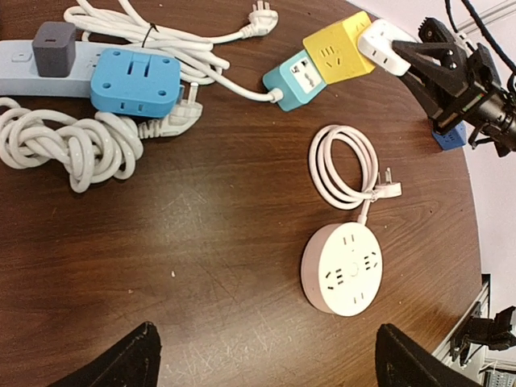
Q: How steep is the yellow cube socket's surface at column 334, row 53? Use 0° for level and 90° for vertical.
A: 88 degrees.
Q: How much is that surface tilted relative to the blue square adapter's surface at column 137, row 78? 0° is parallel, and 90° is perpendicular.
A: 79 degrees.
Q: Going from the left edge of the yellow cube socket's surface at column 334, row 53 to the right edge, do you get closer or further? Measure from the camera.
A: Closer.
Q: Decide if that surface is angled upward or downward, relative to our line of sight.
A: Downward.
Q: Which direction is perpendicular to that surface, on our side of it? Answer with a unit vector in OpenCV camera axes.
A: x=-0.65, y=0.63, z=-0.42
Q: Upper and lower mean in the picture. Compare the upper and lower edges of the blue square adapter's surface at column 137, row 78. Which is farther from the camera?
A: The upper edge.
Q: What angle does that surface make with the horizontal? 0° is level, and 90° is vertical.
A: 13 degrees.
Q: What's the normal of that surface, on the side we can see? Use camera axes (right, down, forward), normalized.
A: x=0.45, y=-0.38, z=-0.81
